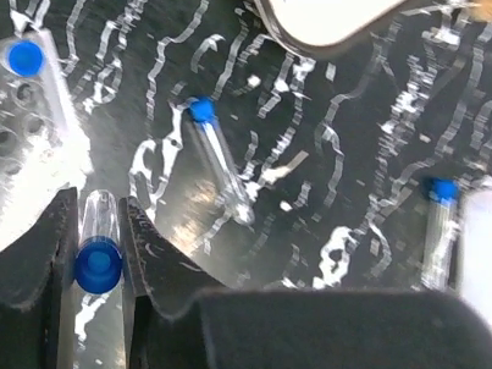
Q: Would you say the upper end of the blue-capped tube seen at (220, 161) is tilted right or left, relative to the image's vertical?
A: left
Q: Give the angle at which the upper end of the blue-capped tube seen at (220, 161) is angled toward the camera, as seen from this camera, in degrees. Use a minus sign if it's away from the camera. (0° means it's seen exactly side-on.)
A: 31
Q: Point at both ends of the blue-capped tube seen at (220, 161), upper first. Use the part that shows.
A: (195, 99) and (246, 224)
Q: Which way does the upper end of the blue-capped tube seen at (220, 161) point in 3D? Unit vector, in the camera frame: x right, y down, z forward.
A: x=-0.29, y=-0.78, z=-0.55
